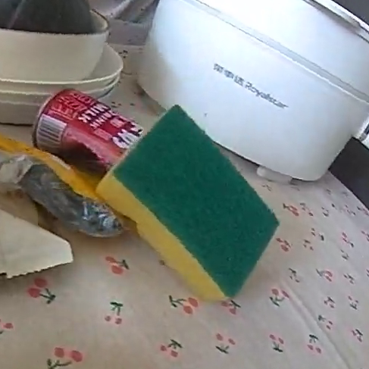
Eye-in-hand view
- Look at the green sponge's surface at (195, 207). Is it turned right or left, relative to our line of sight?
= Right.
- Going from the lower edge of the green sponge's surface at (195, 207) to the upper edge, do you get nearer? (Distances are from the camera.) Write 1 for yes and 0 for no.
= 0
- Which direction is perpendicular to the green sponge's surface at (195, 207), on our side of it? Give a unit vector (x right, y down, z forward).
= x=0.51, y=-0.28, z=-0.81
